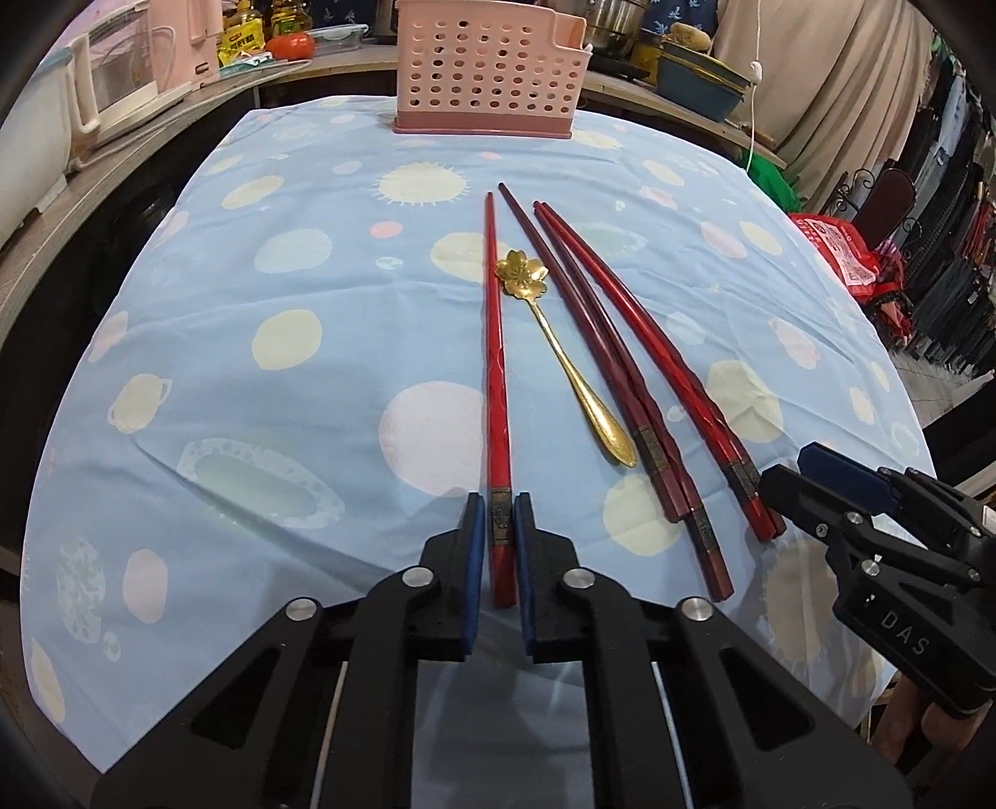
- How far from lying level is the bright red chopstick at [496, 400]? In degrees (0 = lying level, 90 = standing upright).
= 1°.
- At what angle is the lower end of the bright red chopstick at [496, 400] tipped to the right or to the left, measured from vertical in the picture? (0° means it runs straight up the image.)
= 2° to the right.
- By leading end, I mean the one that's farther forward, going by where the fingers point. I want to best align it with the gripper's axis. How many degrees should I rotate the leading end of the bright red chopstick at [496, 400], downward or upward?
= Turn it 43° downward.
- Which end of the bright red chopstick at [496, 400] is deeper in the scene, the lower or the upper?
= The upper end.
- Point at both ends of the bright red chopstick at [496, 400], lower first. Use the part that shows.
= [504, 608] and [488, 192]
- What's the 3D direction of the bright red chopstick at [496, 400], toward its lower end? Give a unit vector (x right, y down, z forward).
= [0.04, 0.85, -0.52]
